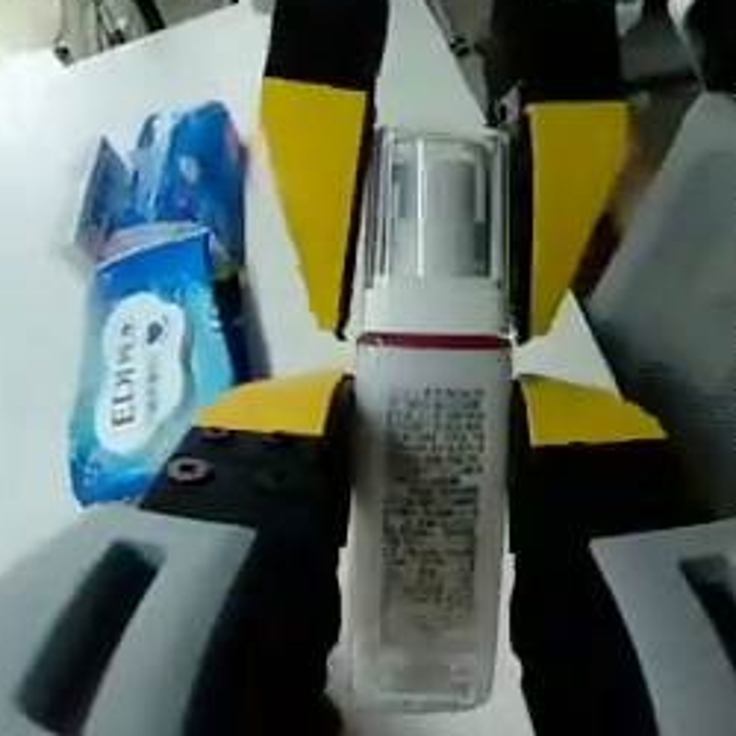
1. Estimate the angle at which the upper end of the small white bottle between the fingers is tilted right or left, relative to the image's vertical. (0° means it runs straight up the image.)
0°.
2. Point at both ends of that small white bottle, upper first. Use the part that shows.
column 430, row 131 and column 429, row 711
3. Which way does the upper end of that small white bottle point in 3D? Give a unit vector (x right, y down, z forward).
x=0.04, y=-0.99, z=0.13
